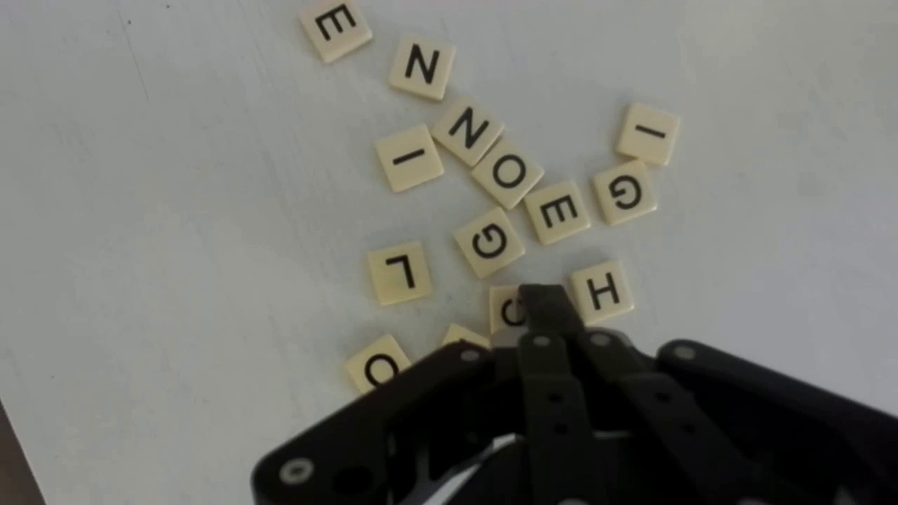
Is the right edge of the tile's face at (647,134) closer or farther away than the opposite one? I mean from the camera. farther away
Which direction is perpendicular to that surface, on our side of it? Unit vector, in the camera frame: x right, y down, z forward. x=0.07, y=0.01, z=-1.00
